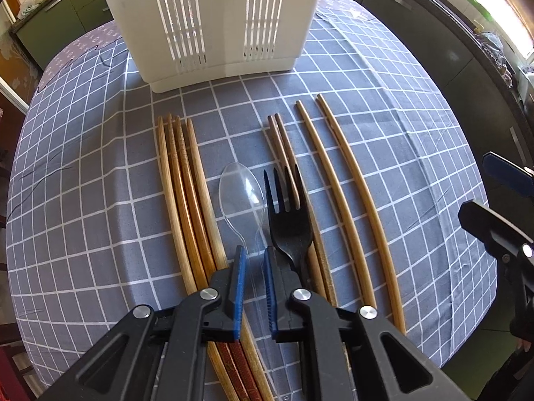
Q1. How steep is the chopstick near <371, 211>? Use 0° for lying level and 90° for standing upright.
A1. 0°

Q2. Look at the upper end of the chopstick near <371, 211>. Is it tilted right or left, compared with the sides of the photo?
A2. Left

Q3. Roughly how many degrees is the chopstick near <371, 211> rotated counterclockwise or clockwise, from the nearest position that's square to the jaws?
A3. Counterclockwise by 19°

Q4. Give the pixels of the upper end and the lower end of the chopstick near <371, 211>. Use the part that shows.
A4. <317, 94> and <400, 335>

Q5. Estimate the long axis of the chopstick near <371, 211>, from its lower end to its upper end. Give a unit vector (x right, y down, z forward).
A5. (-0.31, -0.93, 0.20)

